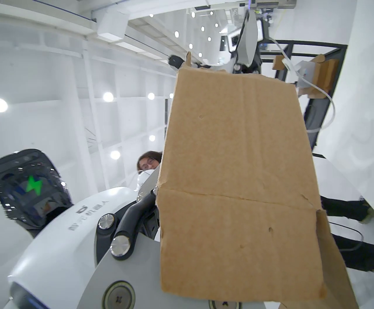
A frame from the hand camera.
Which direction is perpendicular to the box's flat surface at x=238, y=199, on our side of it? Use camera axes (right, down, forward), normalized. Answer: x=0.01, y=-0.29, z=-0.96
